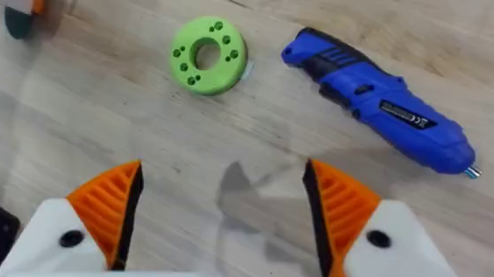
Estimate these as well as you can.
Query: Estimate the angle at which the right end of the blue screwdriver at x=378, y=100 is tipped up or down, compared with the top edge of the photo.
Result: 37 degrees down.
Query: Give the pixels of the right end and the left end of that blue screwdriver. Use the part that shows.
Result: x=478, y=176 and x=293, y=35
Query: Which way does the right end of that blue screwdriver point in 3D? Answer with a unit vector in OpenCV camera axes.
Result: (0.73, 0.66, -0.20)
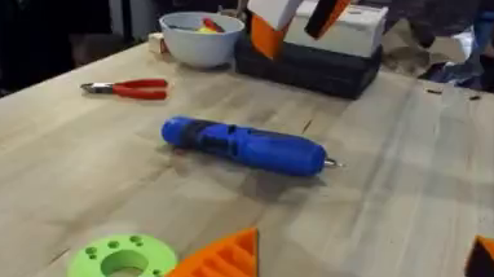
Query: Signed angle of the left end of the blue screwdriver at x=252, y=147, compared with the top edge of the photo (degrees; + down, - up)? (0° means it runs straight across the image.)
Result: -13
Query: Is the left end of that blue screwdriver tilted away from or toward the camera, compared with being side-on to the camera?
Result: Away from the camera.
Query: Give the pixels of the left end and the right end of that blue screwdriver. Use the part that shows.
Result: x=162, y=127 and x=340, y=166
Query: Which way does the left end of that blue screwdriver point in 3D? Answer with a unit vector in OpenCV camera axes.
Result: (-0.93, -0.20, 0.32)
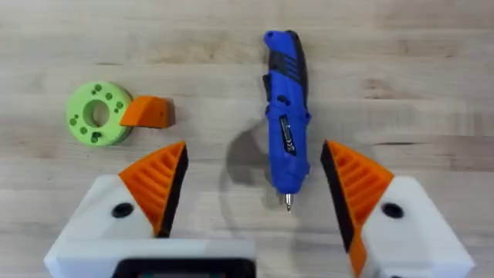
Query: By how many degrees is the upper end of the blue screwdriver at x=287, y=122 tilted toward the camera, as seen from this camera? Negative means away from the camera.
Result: -6
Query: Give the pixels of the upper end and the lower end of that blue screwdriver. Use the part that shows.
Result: x=286, y=30 and x=288, y=211
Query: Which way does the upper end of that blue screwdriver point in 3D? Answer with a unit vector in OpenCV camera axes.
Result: (0.00, -1.00, 0.04)
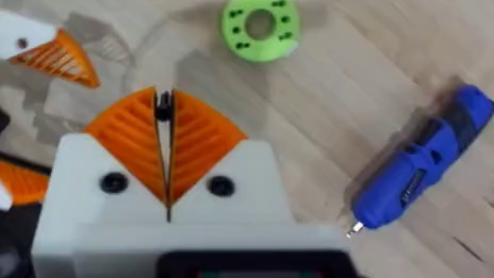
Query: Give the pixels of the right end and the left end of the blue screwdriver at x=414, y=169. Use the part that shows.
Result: x=490, y=95 and x=346, y=235
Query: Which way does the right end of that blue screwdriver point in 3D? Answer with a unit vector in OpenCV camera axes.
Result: (0.67, -0.73, -0.10)
